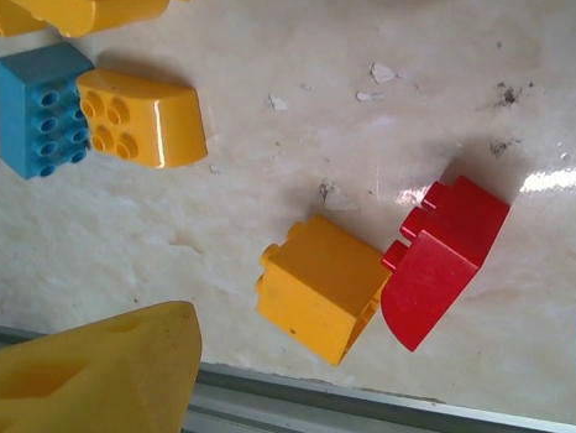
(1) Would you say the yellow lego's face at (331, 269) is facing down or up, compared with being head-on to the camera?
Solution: up
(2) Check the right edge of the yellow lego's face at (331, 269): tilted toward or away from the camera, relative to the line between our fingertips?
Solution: away
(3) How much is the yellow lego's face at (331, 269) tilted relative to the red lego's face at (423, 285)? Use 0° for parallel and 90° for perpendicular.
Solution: 87 degrees
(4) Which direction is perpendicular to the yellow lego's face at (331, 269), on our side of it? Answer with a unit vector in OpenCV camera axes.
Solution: (0.12, -0.67, -0.73)
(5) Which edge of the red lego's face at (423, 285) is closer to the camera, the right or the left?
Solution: right
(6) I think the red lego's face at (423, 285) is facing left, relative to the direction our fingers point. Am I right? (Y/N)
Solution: Y
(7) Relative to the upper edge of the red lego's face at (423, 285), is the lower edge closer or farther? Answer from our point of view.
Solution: farther
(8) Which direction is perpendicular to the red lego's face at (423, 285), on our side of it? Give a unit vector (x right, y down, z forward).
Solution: (-0.58, 0.50, -0.64)
